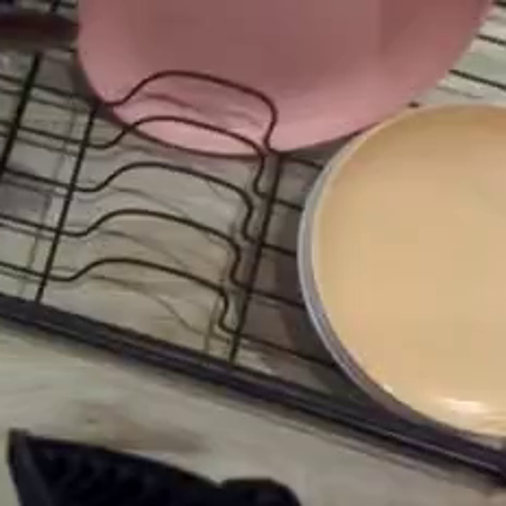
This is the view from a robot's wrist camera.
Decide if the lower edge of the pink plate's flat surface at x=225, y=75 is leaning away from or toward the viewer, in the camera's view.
Away from the viewer.
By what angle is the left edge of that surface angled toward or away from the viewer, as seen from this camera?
Toward the viewer by 5 deg.
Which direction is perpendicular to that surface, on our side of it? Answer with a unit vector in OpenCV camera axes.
[0.09, 0.53, -0.84]
